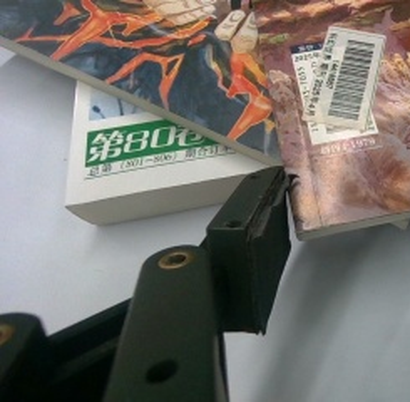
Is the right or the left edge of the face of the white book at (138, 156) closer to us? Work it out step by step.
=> Normal (right, down, forward): x=-0.31, y=-0.41, z=-0.86
Result: right
